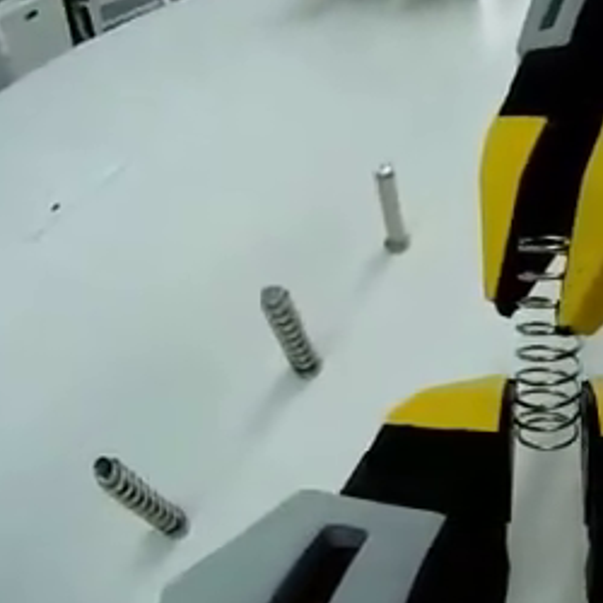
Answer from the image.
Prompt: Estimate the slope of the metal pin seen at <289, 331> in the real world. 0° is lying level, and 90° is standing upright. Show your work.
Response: Ends: upper <268, 286>; lower <311, 376>
Axis, lower to upper (right, down, forward): [-0.26, -0.66, -0.70]
Up: [-0.27, -0.66, -0.70]
Result: 90°.

